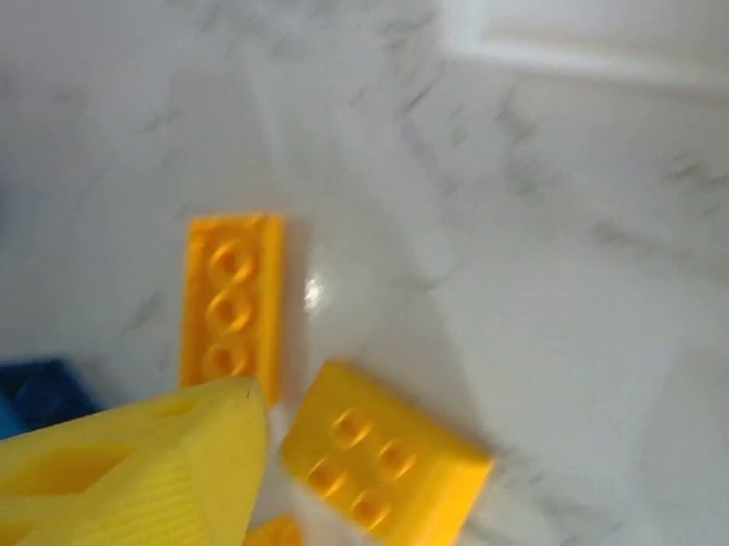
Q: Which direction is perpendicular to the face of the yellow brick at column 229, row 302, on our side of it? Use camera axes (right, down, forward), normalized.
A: [-0.41, -0.04, -0.91]
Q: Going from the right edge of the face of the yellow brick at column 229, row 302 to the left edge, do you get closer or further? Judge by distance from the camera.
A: further
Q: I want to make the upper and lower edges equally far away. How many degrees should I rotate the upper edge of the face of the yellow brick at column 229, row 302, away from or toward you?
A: turn it 1° toward me
